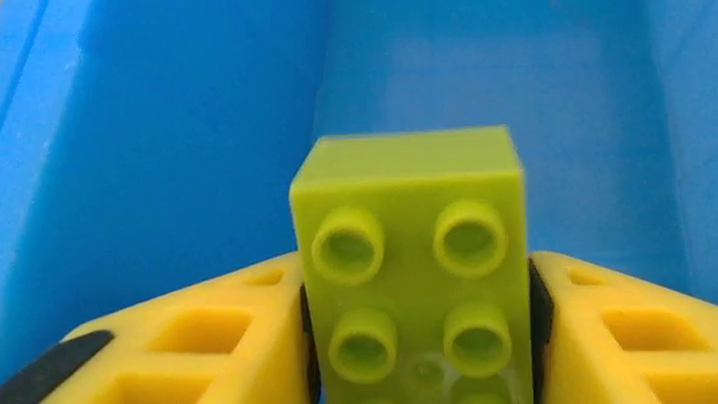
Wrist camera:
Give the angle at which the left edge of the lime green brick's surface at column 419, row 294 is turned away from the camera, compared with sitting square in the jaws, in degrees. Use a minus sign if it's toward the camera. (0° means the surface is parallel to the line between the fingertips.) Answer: -1
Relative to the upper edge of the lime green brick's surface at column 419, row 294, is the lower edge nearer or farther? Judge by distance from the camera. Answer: farther
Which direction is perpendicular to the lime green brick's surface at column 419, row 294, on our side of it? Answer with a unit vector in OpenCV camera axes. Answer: (-0.10, 0.45, -0.88)
